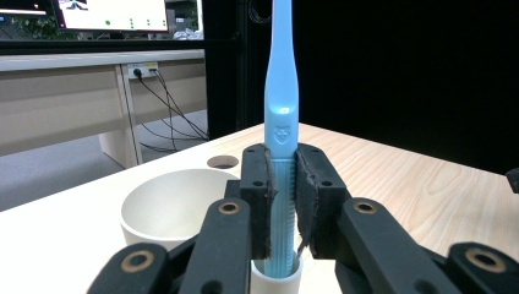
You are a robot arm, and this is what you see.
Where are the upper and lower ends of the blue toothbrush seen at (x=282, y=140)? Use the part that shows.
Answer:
(x=280, y=0) and (x=284, y=277)
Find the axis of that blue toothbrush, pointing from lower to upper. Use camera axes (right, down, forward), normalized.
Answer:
[-0.03, -0.99, -0.16]
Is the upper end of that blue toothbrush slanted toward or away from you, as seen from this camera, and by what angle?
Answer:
toward by 10 degrees
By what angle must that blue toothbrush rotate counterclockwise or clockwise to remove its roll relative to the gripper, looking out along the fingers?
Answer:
turn it CW by 2 degrees
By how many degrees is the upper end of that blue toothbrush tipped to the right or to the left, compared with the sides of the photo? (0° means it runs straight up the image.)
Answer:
left by 1 degree
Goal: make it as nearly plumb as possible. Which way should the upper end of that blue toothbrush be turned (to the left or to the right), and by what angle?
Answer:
turn it right by 4 degrees
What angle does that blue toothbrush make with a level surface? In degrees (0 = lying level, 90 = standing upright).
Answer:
76 degrees
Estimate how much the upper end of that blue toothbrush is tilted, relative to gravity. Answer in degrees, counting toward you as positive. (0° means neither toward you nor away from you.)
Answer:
-14
